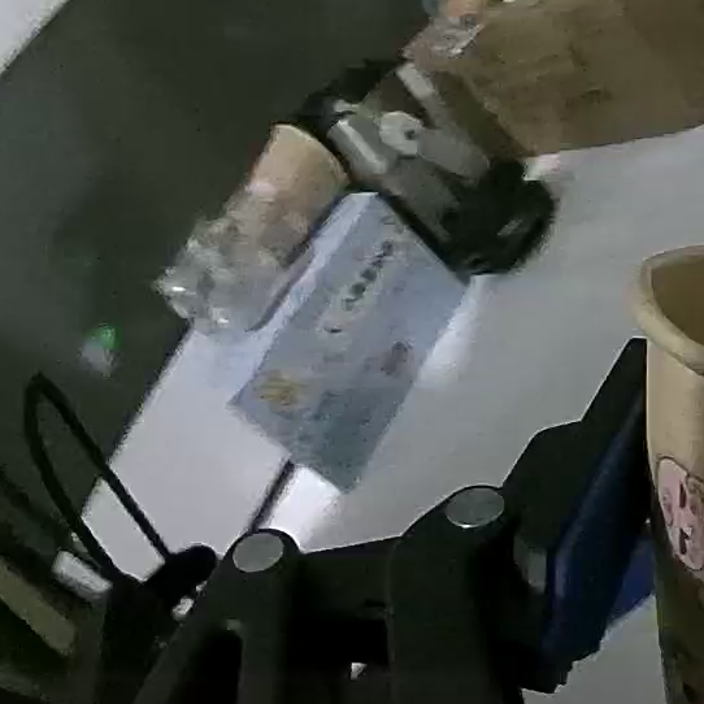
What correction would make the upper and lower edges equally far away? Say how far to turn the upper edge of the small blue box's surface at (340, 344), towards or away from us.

Turn it away from us by 3°.

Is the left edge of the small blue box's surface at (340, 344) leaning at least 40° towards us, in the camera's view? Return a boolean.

False

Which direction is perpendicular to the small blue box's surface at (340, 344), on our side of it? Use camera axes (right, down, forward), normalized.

(0.36, 0.06, -0.93)

